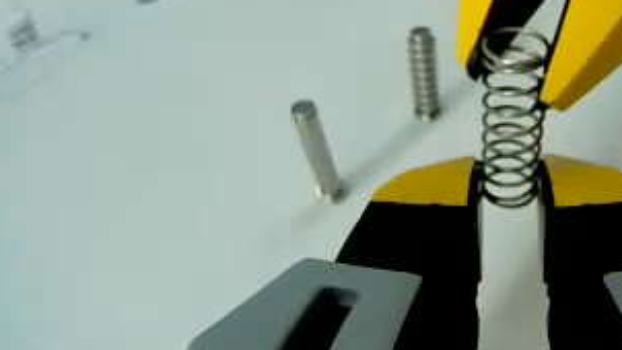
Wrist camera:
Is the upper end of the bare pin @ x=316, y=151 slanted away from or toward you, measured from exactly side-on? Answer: Toward me
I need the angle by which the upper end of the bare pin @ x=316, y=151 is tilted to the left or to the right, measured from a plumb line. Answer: 0 degrees
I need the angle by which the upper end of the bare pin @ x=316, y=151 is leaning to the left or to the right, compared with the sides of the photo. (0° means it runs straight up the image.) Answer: 19 degrees to the left
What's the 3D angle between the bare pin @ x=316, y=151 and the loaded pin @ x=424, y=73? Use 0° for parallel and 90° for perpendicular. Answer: 1 degree
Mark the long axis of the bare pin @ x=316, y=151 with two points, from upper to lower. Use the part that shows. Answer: x=300, y=100 and x=335, y=201
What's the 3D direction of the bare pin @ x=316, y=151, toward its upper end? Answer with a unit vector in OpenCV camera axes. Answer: (-0.24, -0.65, -0.72)
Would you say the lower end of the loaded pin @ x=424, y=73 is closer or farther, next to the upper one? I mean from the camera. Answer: Farther
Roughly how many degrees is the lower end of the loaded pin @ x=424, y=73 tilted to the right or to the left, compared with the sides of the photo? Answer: 5 degrees to the right
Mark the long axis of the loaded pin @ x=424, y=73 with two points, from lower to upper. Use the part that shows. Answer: x=428, y=120 and x=420, y=27
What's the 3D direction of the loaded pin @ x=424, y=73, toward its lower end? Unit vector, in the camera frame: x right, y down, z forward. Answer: (0.22, 0.66, 0.72)
